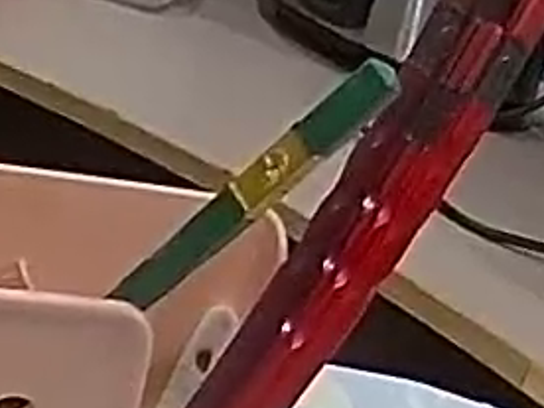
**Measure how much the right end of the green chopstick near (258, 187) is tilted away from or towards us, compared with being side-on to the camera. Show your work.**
Ends: right (391, 67); left (120, 305)
Axis, left to right (right, down, forward): [0.73, -0.60, -0.33]
Result: Towards us by 20 degrees

